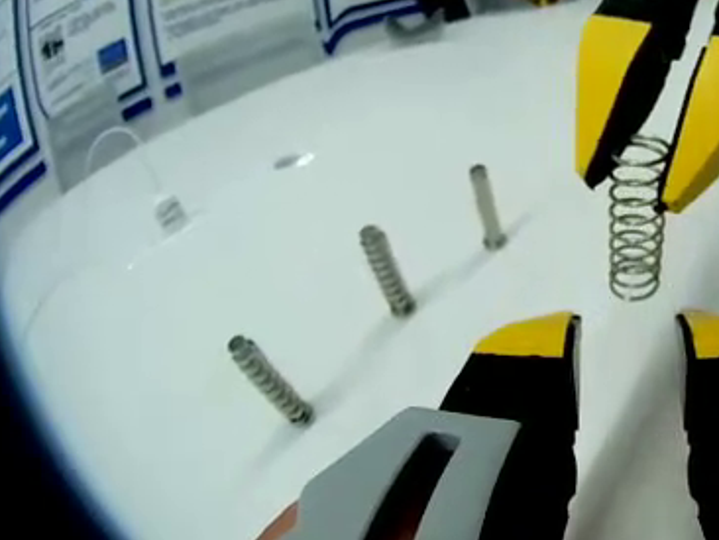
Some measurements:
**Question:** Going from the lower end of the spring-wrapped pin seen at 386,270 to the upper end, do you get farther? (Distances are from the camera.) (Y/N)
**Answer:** N

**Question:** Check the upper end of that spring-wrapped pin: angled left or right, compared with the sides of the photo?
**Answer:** Left

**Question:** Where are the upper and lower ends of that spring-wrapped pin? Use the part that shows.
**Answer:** 367,225 and 406,314

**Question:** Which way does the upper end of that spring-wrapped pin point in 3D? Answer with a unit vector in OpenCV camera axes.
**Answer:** [-0.34, -0.76, -0.55]

